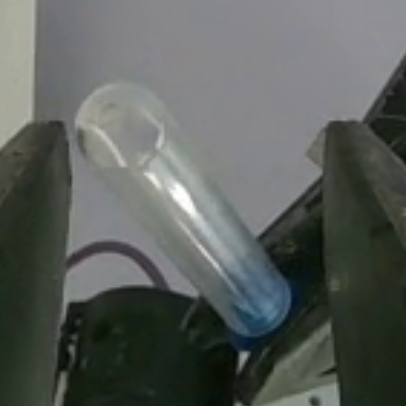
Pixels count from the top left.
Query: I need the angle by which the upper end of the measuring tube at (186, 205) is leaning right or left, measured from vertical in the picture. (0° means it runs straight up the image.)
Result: 38° left
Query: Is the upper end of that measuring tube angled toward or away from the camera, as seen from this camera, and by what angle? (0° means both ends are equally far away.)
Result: 63° toward the camera
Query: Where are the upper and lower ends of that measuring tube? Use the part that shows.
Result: (95, 91) and (279, 323)
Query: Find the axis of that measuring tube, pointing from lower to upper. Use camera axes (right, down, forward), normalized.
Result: (-0.29, -0.38, -0.88)
